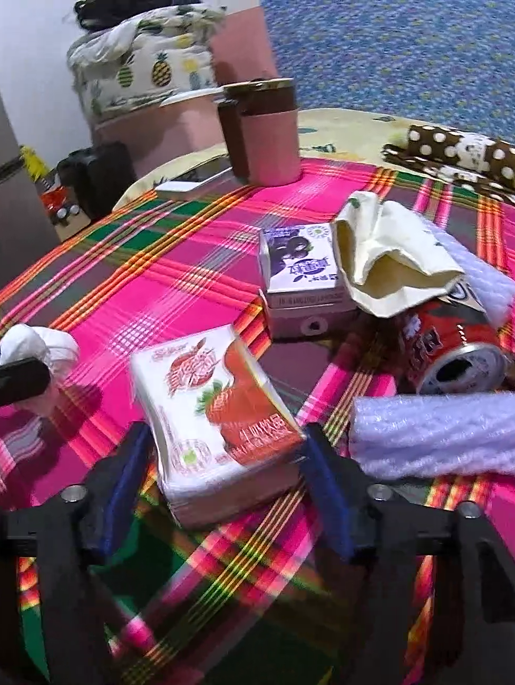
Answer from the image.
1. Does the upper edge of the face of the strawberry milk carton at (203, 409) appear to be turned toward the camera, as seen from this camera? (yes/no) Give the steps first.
Normal (right, down, forward): x=-0.03, y=-0.75, z=-0.66
Result: no
